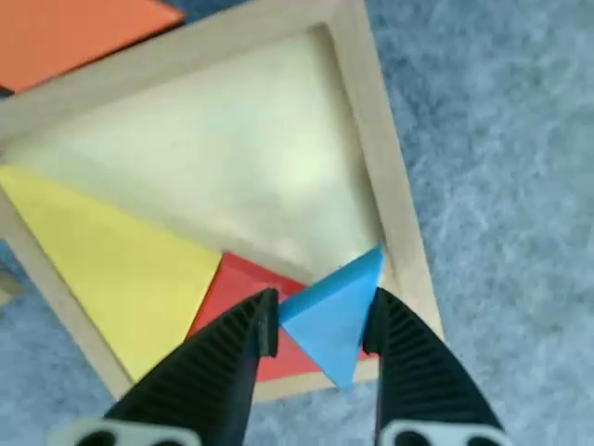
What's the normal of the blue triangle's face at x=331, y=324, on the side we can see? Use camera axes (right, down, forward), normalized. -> (0.04, 0.36, -0.93)
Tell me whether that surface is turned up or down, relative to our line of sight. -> down
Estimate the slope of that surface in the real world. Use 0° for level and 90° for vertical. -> 6 deg
